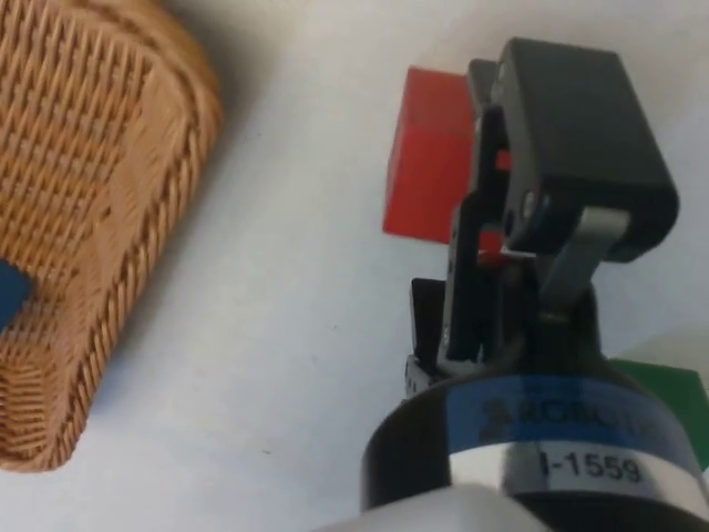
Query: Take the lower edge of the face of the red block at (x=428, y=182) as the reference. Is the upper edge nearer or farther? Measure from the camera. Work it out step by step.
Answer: Normal (right, down, forward): (-0.19, 0.63, -0.75)
Result: Nearer
